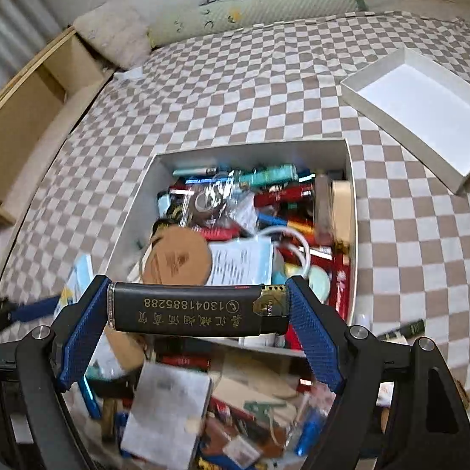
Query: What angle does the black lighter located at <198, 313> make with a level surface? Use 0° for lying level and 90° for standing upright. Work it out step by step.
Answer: Ends: right <290, 308>; left <106, 308>
Axis, left to right (right, down, forward): x=0.99, y=-0.01, z=0.14
Up: x=-0.24, y=-0.43, z=-0.87
Result: 21°
